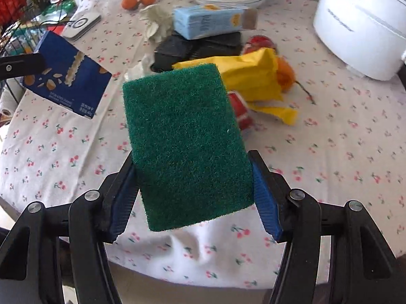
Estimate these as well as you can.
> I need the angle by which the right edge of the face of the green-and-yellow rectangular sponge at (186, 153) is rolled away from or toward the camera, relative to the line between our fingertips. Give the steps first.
Normal (right, down, forward): (0.05, -0.14, -0.99)
Line between the fingertips: (1.00, 0.00, 0.04)
Result: 1° away from the camera.
